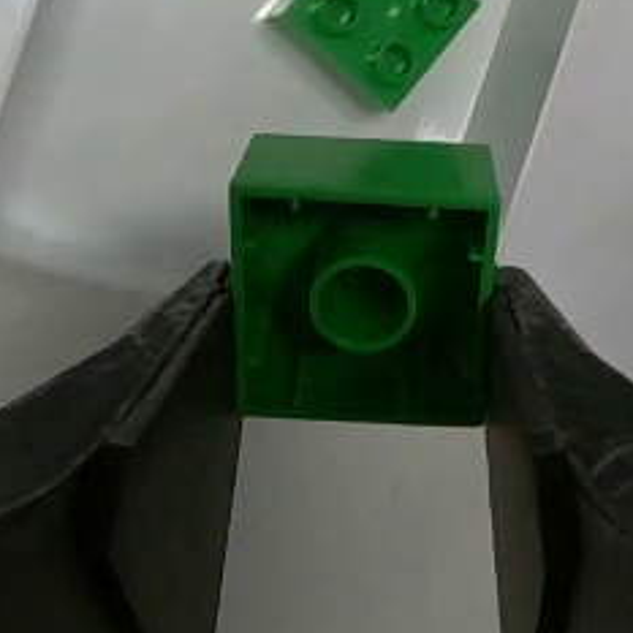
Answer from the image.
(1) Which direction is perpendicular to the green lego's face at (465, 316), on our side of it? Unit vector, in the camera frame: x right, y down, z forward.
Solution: x=-0.07, y=0.41, z=-0.91
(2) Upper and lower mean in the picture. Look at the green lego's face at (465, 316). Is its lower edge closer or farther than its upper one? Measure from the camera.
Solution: Farther.
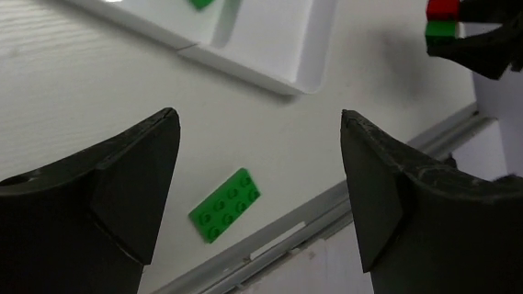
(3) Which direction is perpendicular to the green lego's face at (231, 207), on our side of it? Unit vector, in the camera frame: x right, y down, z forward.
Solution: x=0.55, y=0.04, z=-0.83
